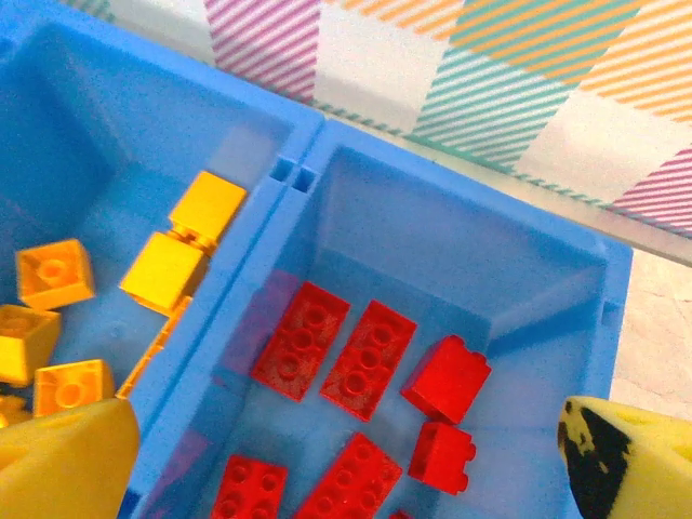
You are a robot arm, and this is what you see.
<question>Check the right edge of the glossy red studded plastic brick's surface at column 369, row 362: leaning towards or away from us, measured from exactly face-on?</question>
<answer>away</answer>
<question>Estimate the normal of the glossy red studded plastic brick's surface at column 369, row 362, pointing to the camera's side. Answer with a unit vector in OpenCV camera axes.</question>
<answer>x=0.20, y=-0.24, z=-0.95</answer>
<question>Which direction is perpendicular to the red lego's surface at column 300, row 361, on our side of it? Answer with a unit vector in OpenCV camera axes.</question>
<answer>x=0.19, y=-0.31, z=-0.93</answer>
